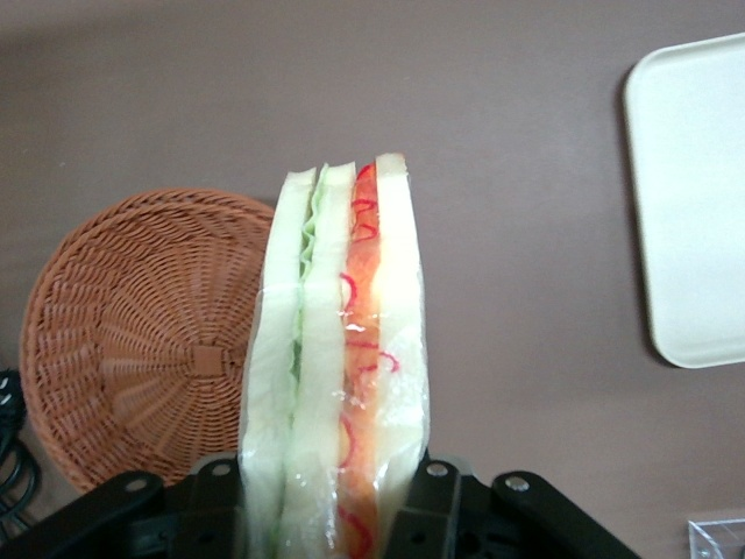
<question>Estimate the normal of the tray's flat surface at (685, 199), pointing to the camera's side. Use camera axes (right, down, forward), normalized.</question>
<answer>[-0.04, 0.08, -1.00]</answer>
